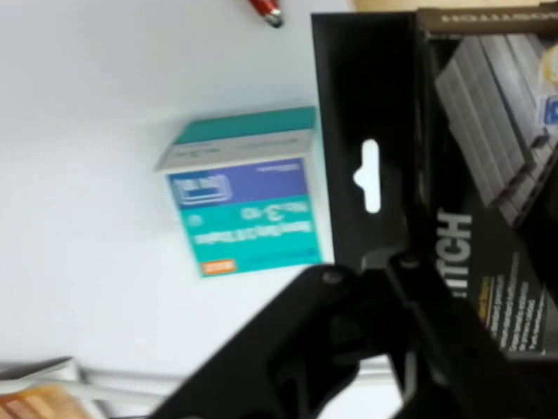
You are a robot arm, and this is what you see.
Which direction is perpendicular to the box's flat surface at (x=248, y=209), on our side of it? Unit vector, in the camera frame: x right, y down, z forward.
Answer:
(-0.16, 0.55, -0.82)
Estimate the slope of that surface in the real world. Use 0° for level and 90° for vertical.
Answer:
3 degrees
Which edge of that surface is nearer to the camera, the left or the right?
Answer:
Right
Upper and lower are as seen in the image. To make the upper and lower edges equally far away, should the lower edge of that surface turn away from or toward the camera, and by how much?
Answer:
Turn it 34 degrees toward the camera
